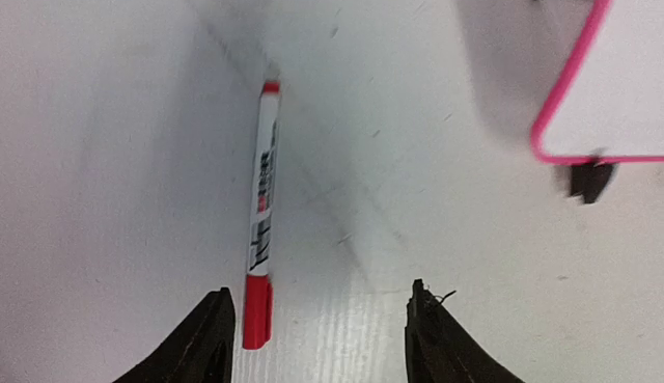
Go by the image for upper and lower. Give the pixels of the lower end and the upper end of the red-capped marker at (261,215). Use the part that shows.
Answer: (255,350) and (271,80)
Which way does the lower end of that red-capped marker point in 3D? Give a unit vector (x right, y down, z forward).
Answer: [-0.05, 1.00, -0.04]
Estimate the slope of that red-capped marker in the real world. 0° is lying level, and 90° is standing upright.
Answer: 1°.
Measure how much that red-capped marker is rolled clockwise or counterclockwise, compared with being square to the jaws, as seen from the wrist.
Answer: CW by 4°.
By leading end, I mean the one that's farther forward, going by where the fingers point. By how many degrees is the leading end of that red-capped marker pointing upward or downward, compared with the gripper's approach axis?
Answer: Up by 52°.
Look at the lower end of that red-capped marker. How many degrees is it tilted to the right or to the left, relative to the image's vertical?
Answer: Left by 3°.
